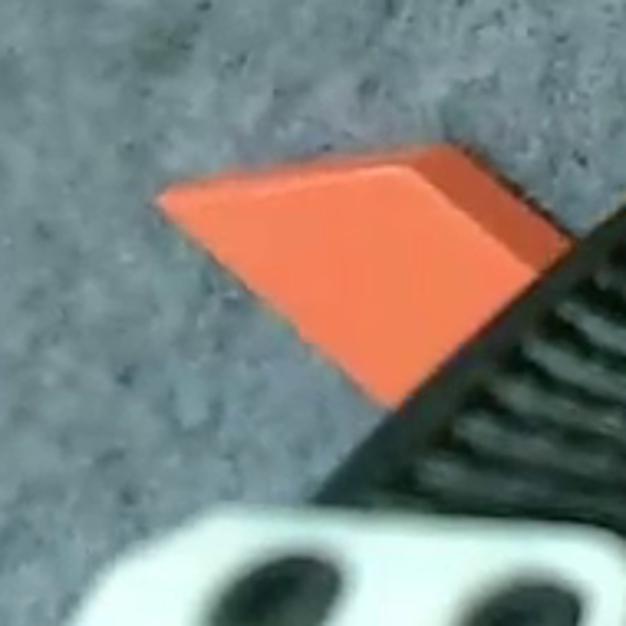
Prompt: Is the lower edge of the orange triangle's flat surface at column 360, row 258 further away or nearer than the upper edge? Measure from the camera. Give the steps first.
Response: Normal (right, down, forward): [-0.65, 0.33, -0.68]
Result: further away

